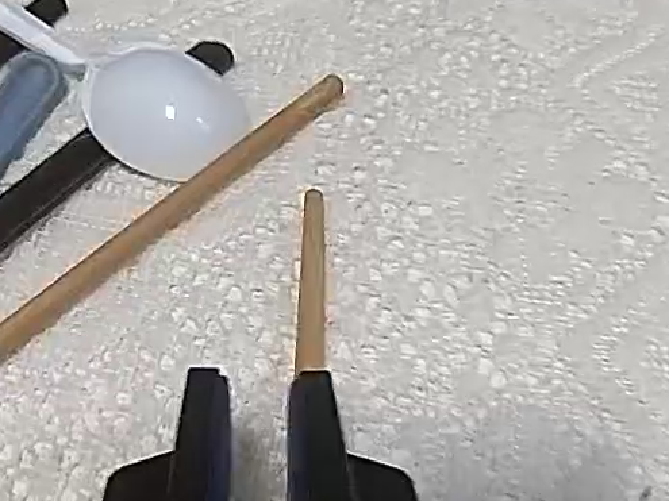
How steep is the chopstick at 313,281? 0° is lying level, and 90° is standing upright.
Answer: 3 degrees
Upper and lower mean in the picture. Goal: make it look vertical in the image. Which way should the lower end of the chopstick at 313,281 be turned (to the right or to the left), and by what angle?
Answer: turn it right by 2 degrees
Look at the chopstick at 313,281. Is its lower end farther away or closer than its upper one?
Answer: closer
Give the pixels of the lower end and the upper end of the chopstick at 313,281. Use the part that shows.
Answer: 310,375 and 315,188
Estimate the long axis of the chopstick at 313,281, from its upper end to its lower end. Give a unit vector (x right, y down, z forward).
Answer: (0.00, 0.79, -0.62)
